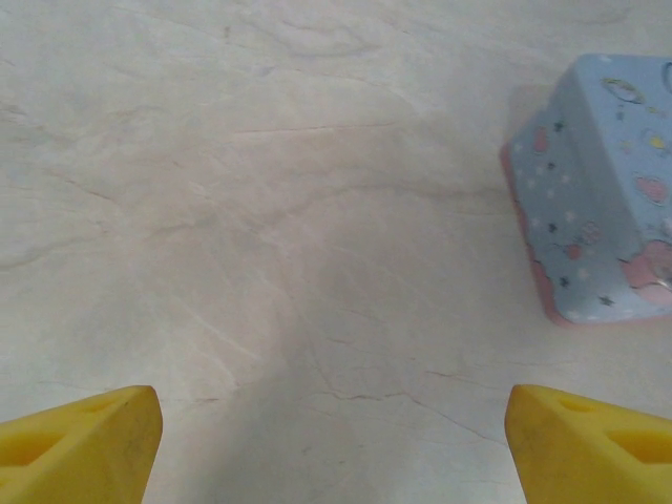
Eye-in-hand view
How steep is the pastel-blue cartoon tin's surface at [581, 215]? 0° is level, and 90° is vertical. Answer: 88°.
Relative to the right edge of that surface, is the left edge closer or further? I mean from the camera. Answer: Further.
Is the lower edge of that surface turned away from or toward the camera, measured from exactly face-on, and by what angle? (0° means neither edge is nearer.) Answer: 1° away from the camera.
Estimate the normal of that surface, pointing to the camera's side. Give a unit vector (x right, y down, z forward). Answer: x=-0.99, y=0.04, z=-0.16
